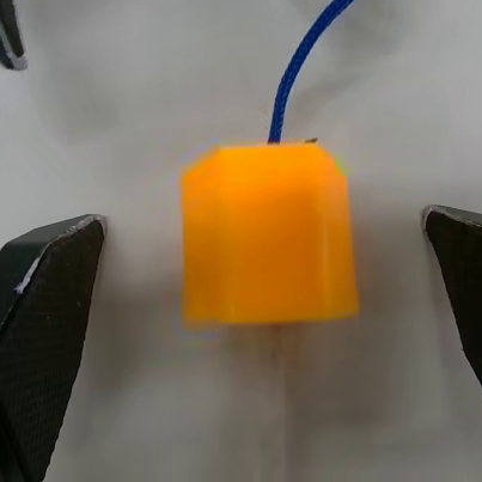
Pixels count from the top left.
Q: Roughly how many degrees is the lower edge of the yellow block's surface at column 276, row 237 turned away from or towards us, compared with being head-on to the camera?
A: towards us by 7 degrees
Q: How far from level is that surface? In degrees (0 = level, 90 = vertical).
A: 2 degrees
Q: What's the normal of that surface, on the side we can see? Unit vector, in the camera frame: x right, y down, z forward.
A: [0.04, -0.12, -0.99]
